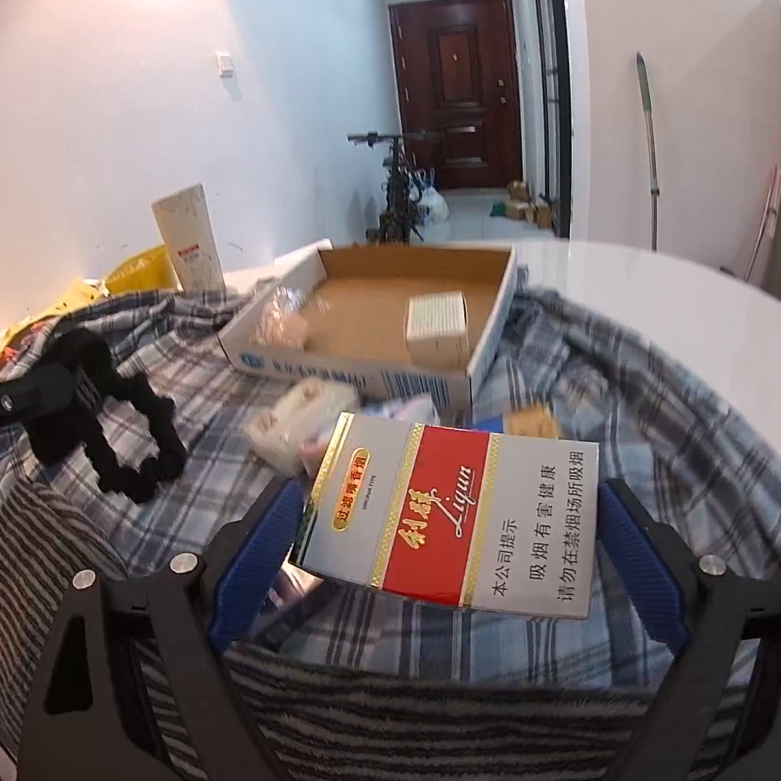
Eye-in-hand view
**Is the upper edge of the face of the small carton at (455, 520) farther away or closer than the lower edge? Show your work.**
Normal (right, down, forward): [-0.17, -0.59, -0.79]
Result: Farther away.

